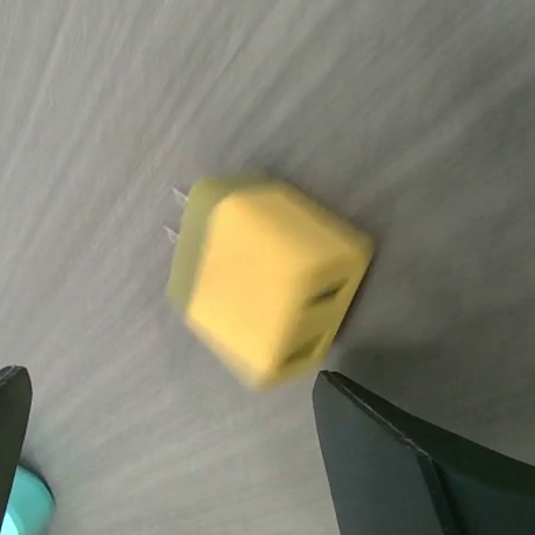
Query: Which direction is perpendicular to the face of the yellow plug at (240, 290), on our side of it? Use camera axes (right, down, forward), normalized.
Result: [-0.62, 0.20, -0.76]
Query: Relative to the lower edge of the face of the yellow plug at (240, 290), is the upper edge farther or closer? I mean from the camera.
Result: closer
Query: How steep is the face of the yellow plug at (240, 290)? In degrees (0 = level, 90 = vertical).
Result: 1°
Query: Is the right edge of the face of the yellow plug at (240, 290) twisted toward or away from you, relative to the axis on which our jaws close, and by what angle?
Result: 47° toward me
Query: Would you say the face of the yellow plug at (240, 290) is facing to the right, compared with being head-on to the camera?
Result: no
